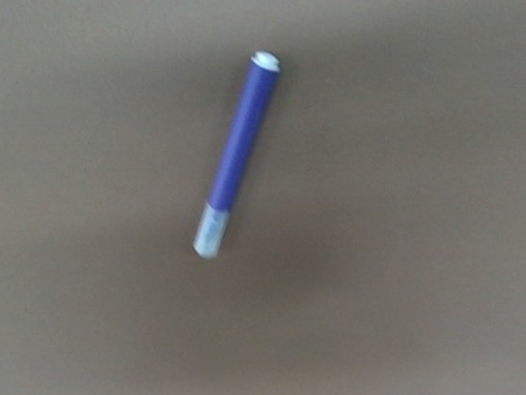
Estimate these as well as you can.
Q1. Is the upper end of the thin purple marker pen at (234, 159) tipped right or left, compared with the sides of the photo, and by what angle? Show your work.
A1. Ends: upper (269, 53); lower (202, 256)
Result: Right by 18°.

